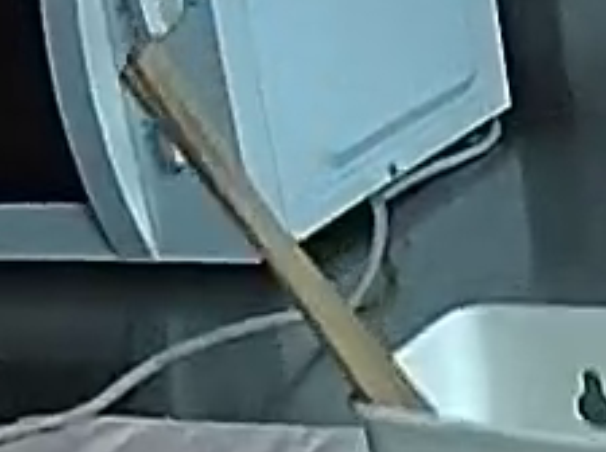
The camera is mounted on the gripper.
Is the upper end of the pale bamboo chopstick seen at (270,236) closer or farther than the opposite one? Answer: Closer
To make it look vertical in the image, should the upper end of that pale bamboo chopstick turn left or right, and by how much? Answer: Turn it right by 37°
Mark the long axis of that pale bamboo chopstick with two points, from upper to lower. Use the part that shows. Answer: (133,52) and (409,421)
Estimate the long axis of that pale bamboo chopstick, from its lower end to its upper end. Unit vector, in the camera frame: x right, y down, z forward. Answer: (-0.55, -0.75, -0.37)
